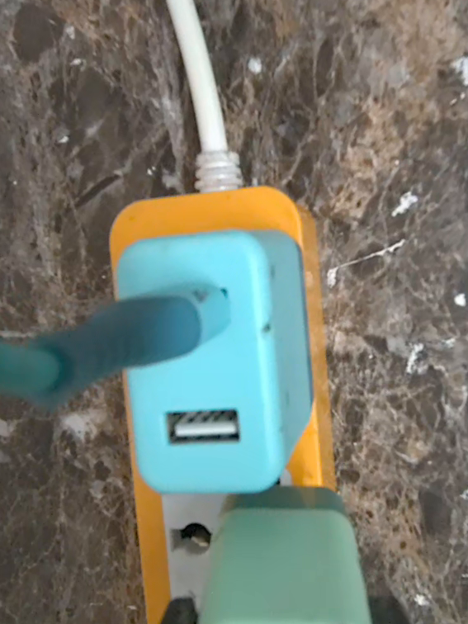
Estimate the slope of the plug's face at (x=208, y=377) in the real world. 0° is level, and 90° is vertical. 4°
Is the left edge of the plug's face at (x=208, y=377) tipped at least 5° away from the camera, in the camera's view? Yes
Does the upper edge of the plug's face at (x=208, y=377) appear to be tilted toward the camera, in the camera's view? Yes
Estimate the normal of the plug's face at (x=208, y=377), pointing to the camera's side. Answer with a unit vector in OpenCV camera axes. [-0.19, 0.13, -0.97]
